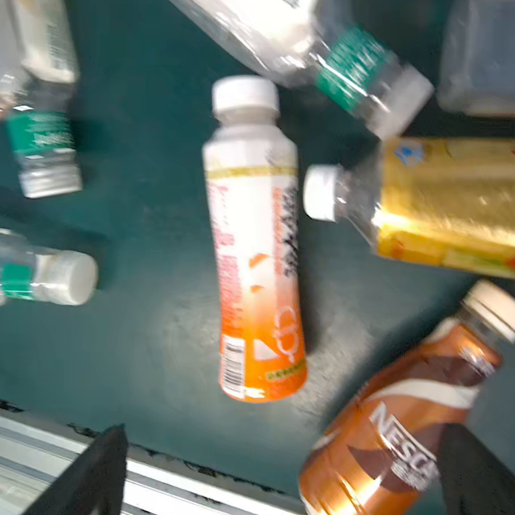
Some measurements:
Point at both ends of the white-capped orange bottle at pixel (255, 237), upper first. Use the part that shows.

(245, 76) and (266, 401)

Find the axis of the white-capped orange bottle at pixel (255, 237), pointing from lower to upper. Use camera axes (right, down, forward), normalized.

(-0.07, -0.99, -0.11)

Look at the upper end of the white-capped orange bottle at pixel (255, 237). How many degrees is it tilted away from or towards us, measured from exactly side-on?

Towards us by 4°

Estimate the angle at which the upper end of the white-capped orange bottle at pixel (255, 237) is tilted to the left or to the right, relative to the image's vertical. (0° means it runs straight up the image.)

To the left by 4°

